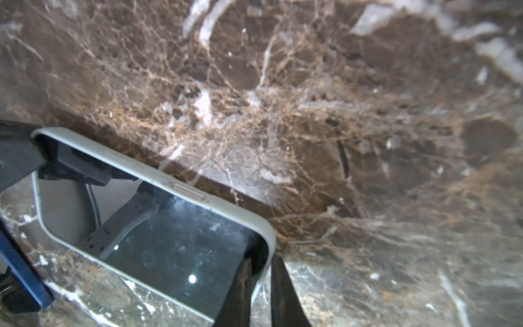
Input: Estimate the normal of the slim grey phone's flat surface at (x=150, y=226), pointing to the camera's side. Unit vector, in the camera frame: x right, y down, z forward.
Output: (-0.19, 0.25, -0.95)
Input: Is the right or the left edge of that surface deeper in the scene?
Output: The left edge.
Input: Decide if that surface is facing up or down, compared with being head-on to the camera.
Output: Down.
